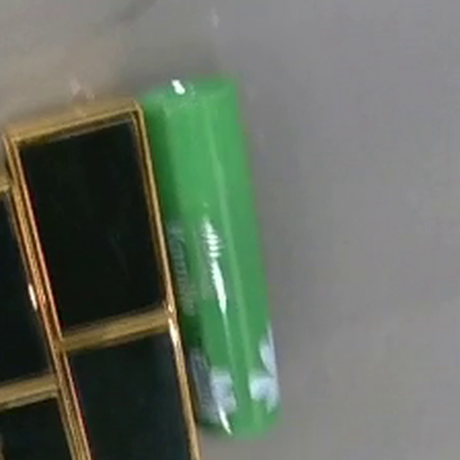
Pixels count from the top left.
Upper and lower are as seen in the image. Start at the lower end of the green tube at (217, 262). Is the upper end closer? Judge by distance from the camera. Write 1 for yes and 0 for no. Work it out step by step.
Ends: upper (189, 76); lower (242, 437)
Axis, lower to upper (right, down, forward): x=-0.15, y=-0.95, z=-0.27
Result: 1
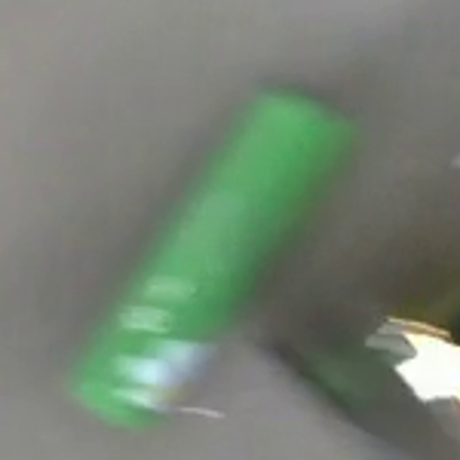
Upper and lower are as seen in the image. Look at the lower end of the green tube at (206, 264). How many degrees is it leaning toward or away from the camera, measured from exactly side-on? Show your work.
Ends: lower (105, 420); upper (314, 100)
Axis, upper to lower (right, down, forward): x=-0.53, y=0.84, z=-0.07
Result: Toward the camera by 2°.
